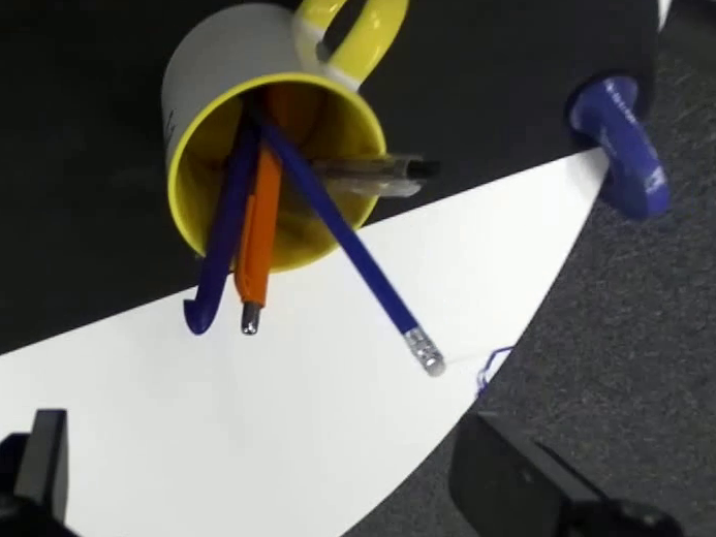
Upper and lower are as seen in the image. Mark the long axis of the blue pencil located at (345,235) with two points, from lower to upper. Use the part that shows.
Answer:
(442,373) and (249,100)
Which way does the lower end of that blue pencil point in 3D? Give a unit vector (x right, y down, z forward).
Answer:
[0.53, 0.78, -0.34]
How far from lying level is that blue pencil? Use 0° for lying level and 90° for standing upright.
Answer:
54 deg.
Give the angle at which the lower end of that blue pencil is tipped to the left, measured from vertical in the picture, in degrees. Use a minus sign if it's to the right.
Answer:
-35
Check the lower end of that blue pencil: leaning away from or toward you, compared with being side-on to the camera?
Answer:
Toward me.
